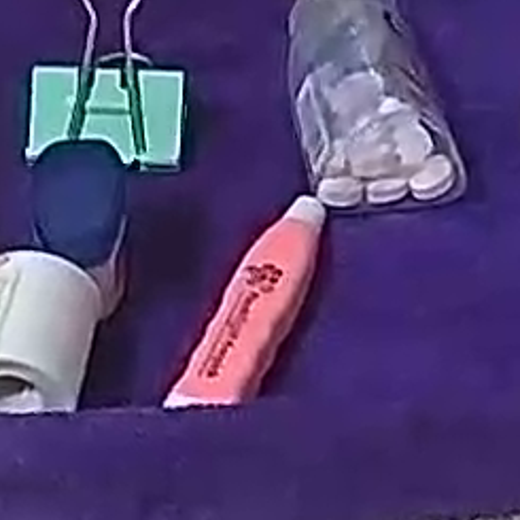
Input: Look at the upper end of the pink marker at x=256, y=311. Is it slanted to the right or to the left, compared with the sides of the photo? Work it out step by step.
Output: Ends: upper x=318, y=200; lower x=195, y=422
Result: To the right.
